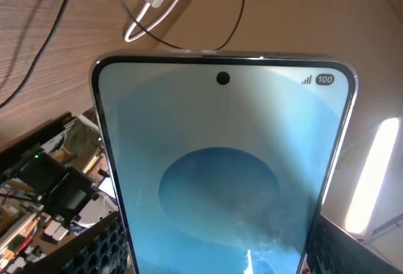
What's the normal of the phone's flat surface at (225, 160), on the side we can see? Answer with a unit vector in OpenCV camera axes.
x=-0.08, y=0.41, z=-0.91
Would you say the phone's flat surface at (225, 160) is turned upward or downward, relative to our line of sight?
Down.
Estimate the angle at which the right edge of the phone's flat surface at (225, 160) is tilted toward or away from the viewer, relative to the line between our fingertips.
1 degree toward.
